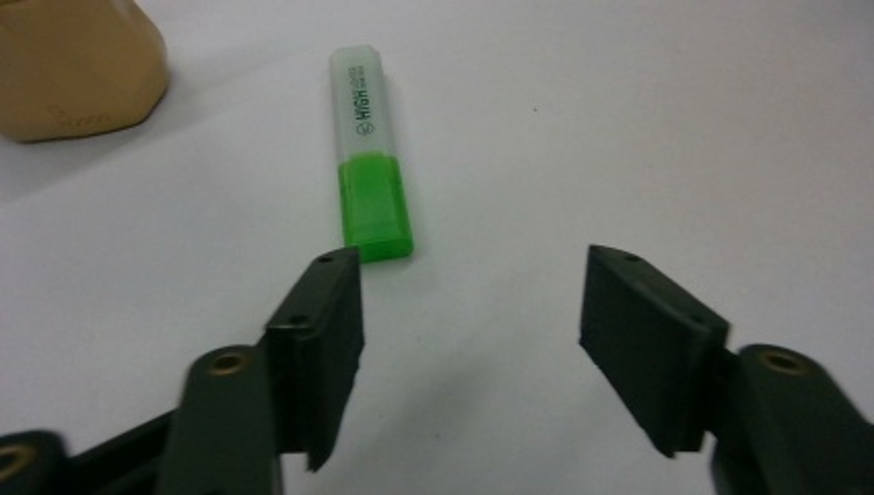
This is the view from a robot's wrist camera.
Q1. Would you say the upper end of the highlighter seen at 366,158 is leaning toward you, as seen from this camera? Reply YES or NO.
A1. NO

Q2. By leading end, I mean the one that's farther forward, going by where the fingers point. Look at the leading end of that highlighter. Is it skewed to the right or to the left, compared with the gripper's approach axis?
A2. to the left

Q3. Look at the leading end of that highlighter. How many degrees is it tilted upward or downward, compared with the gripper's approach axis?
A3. upward by 37 degrees

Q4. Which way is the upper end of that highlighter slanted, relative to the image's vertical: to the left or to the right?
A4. to the left

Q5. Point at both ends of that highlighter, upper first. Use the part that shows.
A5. 347,47 and 384,260

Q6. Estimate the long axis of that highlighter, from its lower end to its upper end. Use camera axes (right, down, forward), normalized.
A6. x=-0.21, y=-0.81, z=0.55

